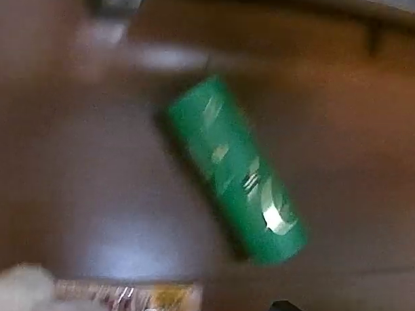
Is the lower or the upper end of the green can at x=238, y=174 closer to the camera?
Upper

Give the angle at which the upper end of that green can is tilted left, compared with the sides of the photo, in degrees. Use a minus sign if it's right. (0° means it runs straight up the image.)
27

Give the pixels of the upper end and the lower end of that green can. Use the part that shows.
x=192, y=87 and x=281, y=261

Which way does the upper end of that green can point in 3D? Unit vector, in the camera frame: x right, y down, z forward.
x=-0.47, y=-0.88, z=-0.09

